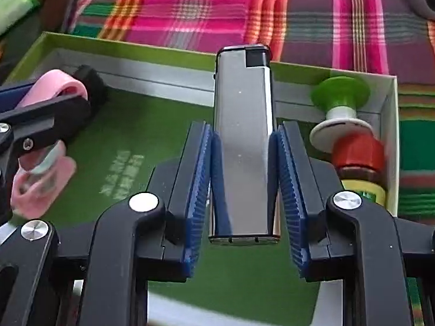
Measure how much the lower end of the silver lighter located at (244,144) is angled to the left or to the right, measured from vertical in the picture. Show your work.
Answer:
Ends: lower (245,244); upper (243,45)
Result: 0°.
